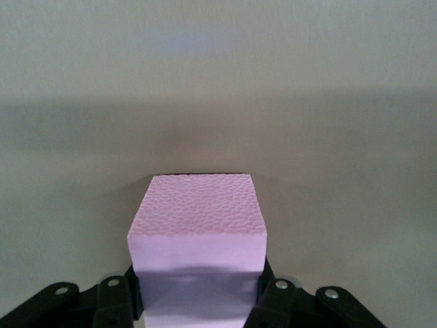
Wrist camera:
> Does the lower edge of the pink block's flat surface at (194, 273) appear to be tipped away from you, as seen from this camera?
yes
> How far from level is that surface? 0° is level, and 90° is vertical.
4°
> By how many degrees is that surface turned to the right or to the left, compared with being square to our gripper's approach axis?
3° right
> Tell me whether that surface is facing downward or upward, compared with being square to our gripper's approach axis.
down
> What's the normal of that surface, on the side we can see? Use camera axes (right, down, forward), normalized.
[0.05, 0.36, -0.93]
